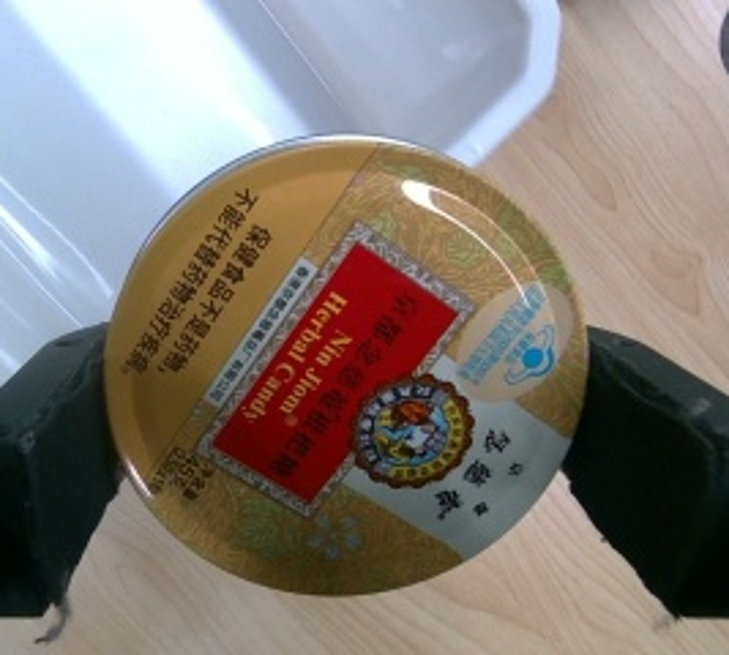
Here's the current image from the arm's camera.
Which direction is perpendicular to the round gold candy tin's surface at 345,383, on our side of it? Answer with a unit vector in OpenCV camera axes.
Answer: [0.13, 0.21, -0.97]
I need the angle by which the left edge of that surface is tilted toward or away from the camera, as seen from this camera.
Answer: 6 degrees toward the camera
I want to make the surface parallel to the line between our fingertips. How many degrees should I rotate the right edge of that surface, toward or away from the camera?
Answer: 0 degrees
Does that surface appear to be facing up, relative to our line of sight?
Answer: nope
